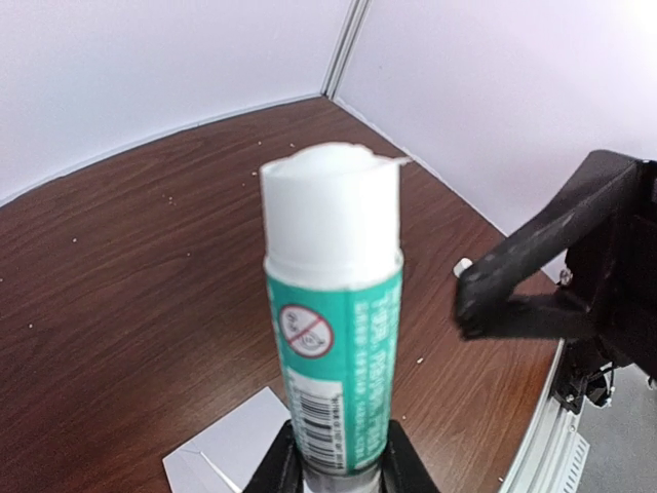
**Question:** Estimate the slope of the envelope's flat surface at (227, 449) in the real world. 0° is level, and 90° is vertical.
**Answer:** 2°

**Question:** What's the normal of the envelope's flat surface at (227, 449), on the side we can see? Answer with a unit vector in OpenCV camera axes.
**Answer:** (0.29, -0.65, -0.70)

